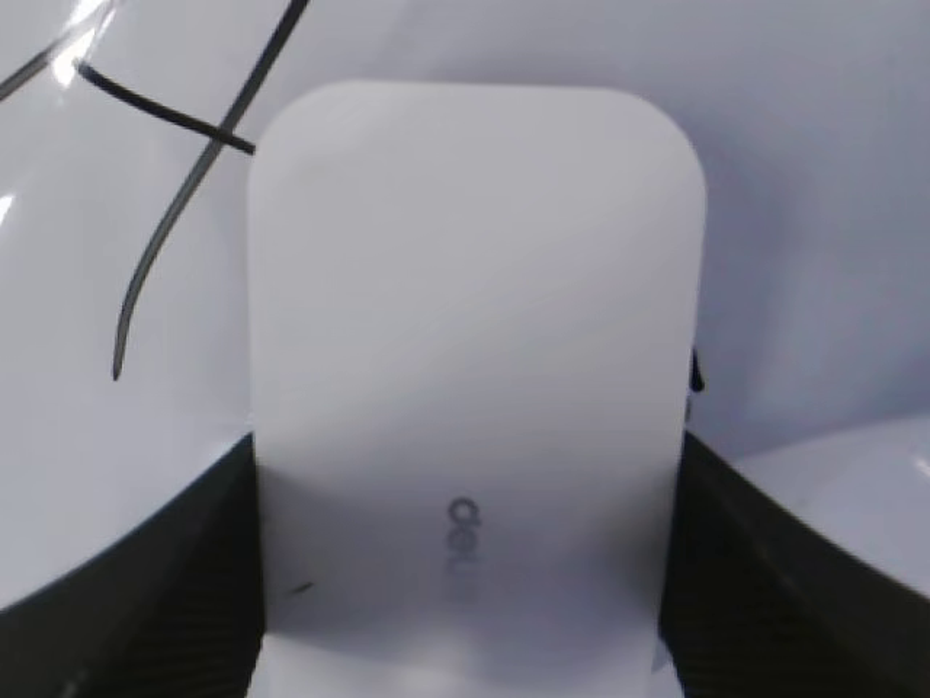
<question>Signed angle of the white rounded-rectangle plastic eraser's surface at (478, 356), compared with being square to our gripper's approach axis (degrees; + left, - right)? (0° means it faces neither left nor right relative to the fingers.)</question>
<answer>2</answer>
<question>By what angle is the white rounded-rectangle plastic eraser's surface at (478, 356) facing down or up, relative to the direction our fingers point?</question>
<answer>Up by 14 deg</answer>
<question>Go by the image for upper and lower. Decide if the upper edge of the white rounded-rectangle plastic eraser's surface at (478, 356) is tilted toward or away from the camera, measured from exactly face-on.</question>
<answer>Toward</answer>
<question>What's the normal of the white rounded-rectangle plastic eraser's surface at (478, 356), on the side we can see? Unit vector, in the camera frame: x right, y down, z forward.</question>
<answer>(-0.01, 0.21, -0.98)</answer>
